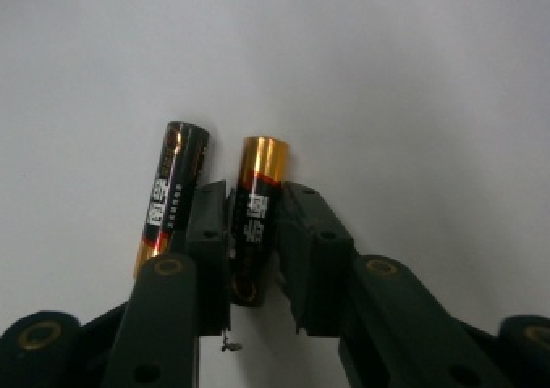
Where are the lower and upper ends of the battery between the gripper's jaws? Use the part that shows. (244, 305) and (265, 136)
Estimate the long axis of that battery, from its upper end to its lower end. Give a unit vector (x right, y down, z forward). [-0.12, 0.99, -0.02]
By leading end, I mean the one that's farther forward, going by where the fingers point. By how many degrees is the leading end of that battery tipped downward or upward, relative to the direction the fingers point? Up by 72 degrees.
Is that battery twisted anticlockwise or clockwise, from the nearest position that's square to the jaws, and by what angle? Clockwise by 7 degrees.
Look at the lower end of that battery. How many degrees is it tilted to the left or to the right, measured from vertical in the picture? Left by 7 degrees.
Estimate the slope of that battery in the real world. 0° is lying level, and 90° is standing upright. 4 degrees.
